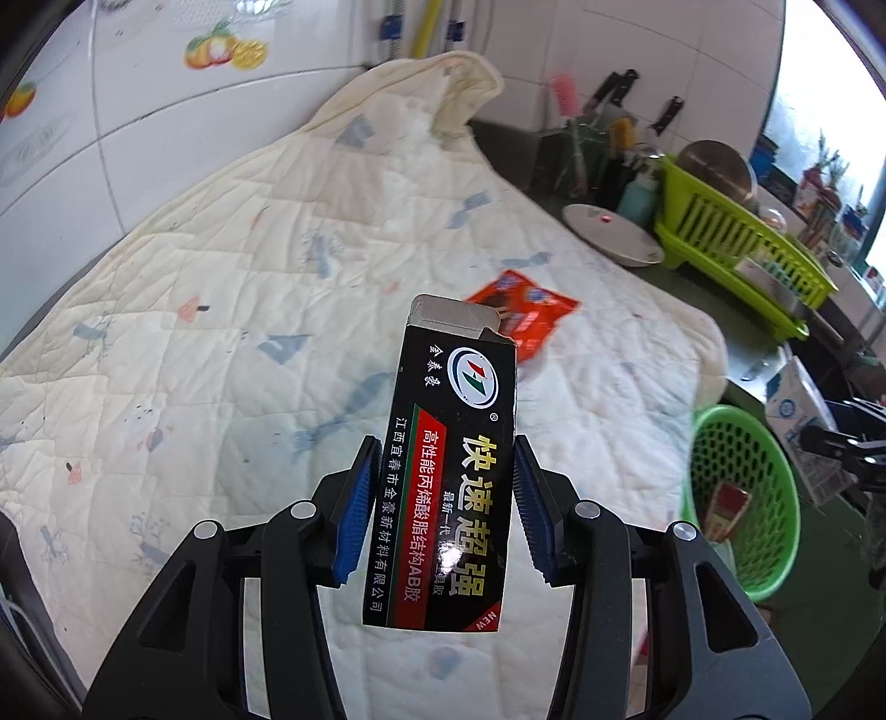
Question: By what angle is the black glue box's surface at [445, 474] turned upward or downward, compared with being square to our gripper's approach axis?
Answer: Upward by 43°.

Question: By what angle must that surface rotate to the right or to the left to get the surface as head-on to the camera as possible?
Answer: Turn it to the left by 14°.

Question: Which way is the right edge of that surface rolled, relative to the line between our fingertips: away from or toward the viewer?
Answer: Away from the viewer.

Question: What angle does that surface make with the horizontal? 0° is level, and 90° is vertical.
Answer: 14°.

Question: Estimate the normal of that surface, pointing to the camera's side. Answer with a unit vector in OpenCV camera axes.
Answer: x=0.23, y=-0.44, z=-0.87

